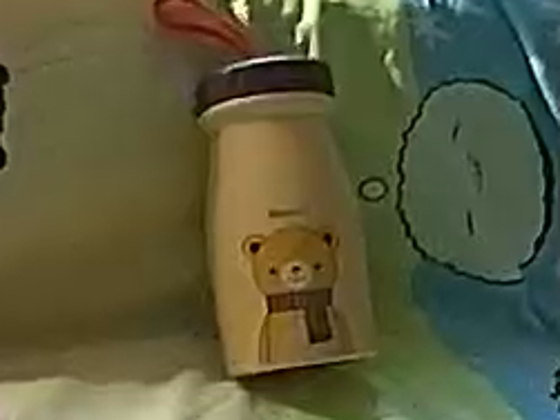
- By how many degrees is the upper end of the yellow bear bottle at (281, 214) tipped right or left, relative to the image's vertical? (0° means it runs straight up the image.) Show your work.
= Ends: upper (259, 55); lower (303, 374)
Result: left by 8°
